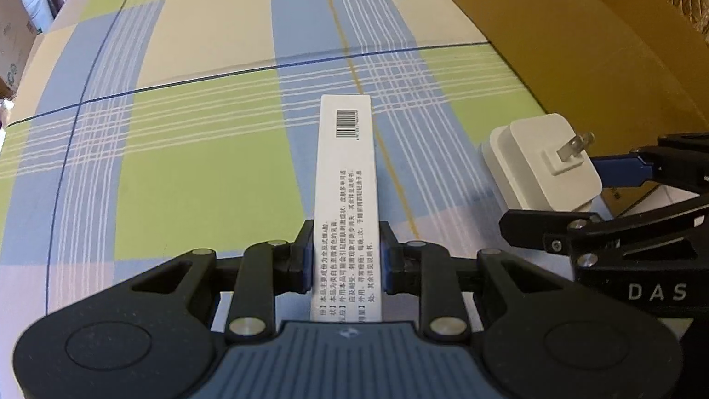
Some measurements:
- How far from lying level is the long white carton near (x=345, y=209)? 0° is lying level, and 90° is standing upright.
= 3°.
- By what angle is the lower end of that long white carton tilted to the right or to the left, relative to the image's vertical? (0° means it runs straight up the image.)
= 0°.
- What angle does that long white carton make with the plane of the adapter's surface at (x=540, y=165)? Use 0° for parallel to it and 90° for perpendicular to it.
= 5°.
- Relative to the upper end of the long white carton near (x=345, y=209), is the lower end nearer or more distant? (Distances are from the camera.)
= Nearer.
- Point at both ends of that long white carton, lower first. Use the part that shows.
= (x=345, y=322) and (x=344, y=94)
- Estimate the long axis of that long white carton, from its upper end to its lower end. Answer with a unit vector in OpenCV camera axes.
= x=0.02, y=0.89, z=-0.46
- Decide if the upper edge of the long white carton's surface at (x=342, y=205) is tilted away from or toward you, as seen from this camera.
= Away from me.
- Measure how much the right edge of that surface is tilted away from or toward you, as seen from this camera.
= 0°.
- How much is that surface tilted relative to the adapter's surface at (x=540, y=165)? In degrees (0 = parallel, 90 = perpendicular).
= 13°.
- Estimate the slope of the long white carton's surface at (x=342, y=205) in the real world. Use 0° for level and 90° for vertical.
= 4°.
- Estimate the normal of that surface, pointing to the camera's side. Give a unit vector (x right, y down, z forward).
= x=0.03, y=-0.46, z=-0.89
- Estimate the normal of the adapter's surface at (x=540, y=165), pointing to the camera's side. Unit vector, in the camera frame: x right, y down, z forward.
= x=0.23, y=-0.37, z=-0.90
